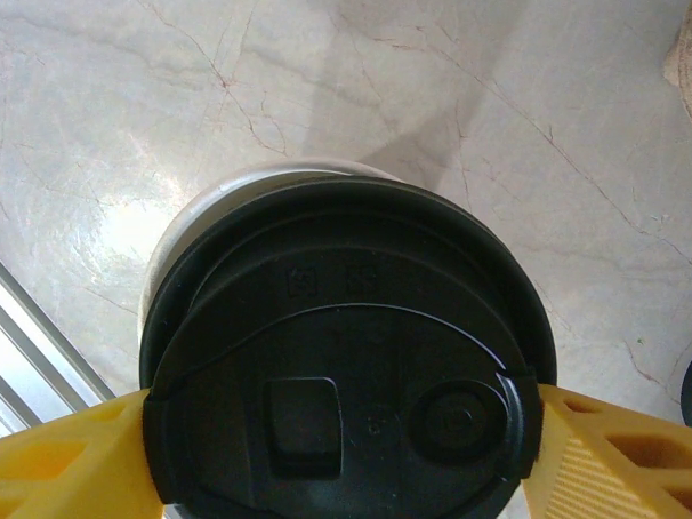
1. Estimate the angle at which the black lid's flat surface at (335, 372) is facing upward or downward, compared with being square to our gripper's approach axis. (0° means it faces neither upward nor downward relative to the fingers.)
16° upward
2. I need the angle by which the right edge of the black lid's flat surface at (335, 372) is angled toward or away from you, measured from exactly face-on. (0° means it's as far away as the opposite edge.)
2° toward me
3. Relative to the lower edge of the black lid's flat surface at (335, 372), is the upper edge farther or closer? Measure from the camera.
Closer
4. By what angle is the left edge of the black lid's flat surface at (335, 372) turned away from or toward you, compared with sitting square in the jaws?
1° away from me
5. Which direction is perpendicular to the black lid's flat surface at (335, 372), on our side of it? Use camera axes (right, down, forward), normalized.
x=0.00, y=0.21, z=-0.98
